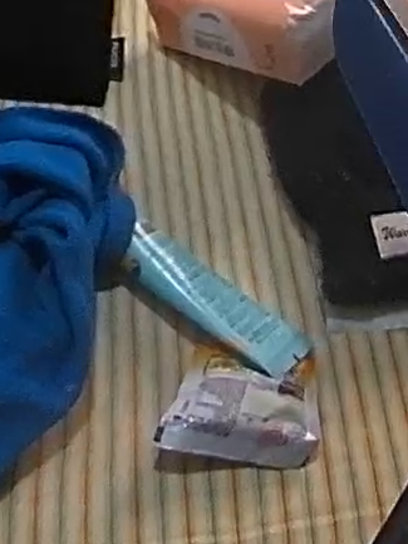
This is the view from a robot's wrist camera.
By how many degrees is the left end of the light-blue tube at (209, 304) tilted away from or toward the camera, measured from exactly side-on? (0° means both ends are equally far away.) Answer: away by 8 degrees
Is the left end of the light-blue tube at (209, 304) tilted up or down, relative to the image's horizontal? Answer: up
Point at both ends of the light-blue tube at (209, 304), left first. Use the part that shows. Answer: (118, 239) and (302, 363)
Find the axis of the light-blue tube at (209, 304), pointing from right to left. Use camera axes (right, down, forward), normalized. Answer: (-0.79, -0.59, 0.17)
